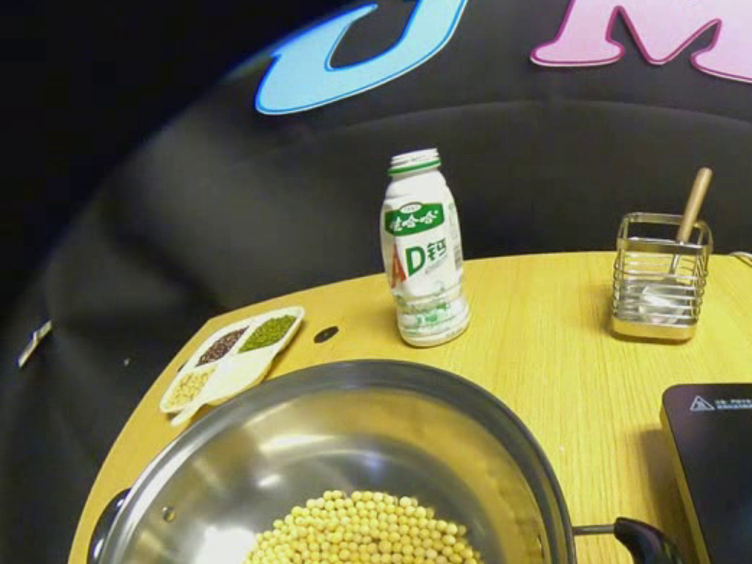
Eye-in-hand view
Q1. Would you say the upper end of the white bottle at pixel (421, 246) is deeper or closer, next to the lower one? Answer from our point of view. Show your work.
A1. Ends: upper (414, 151); lower (438, 343)
Axis, lower to upper (right, down, forward): (-0.25, -0.93, -0.25)
Result: closer

